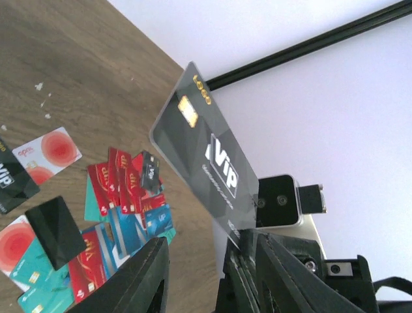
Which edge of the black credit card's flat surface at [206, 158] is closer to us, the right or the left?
The left edge
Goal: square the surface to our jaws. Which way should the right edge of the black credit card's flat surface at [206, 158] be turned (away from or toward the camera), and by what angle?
Turn it toward the camera by 60°
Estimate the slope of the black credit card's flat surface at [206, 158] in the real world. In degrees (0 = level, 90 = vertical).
6°
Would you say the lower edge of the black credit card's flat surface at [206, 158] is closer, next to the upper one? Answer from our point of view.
Yes
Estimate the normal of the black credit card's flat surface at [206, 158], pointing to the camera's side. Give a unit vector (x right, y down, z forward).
x=0.85, y=-0.18, z=-0.50
